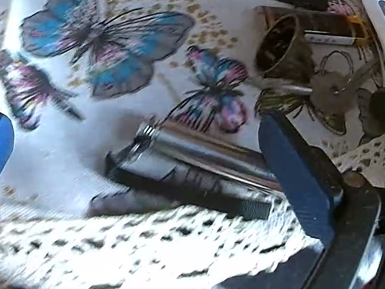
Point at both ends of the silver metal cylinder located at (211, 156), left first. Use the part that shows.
(139, 126) and (284, 181)

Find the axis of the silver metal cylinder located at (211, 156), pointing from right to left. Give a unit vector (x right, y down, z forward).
[-0.92, -0.38, -0.08]

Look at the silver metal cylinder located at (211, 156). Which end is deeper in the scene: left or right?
Right.

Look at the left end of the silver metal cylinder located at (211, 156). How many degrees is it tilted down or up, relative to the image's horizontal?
21 deg up.

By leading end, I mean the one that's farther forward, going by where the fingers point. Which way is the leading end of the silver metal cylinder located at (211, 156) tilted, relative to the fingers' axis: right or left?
Left.

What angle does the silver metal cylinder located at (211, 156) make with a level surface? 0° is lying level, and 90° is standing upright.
4 deg.

